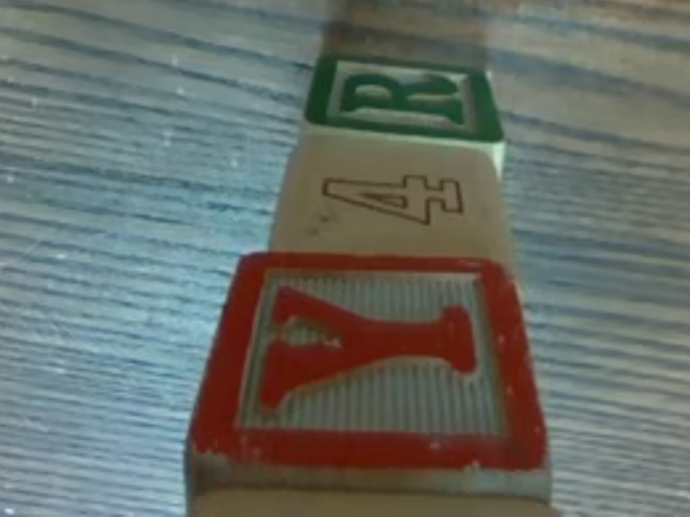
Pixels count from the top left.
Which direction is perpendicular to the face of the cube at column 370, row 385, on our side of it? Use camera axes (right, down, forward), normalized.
x=0.07, y=-0.81, z=-0.58

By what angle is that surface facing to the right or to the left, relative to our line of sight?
7 deg right

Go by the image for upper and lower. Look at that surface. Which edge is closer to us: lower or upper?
lower

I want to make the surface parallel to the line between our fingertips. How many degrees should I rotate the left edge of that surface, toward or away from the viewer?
turn it 5 deg away from the viewer

